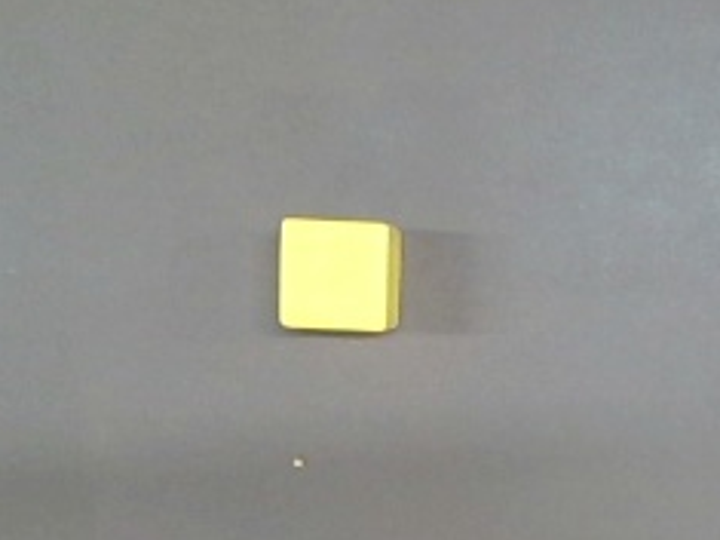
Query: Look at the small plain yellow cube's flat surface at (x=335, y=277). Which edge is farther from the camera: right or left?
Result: Left
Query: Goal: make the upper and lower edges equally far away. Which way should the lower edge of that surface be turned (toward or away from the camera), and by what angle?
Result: Turn it toward the camera by 1 degree
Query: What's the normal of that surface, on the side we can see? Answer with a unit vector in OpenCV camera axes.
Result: (-0.21, 0.02, -0.98)
